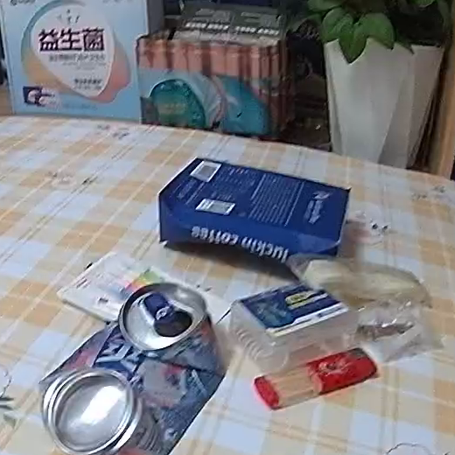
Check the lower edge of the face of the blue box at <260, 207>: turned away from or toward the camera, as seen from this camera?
Toward
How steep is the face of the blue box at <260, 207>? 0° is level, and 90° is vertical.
2 degrees
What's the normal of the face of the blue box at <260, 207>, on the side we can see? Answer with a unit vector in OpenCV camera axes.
(0.05, -0.88, -0.48)
